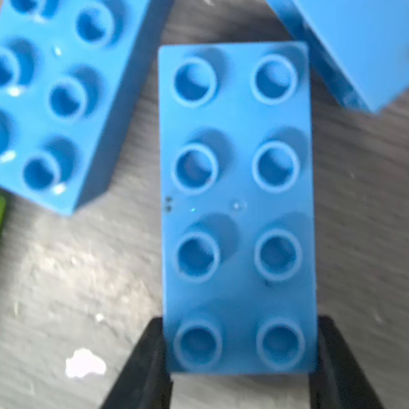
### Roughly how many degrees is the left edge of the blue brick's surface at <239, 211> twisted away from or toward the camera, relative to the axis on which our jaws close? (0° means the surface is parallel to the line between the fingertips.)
away from the camera by 2 degrees

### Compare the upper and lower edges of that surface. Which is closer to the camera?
the upper edge

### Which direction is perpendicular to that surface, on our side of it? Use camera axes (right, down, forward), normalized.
[-0.12, 0.17, -0.98]

